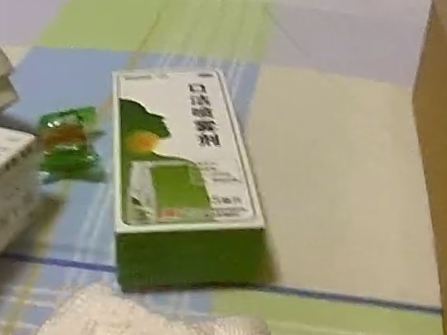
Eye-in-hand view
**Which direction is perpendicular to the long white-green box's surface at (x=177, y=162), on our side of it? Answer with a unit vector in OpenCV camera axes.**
x=0.06, y=-0.77, z=-0.63

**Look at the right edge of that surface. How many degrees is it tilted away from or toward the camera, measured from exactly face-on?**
1° away from the camera

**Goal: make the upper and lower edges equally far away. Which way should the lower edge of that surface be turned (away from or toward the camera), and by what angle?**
Turn it 51° away from the camera

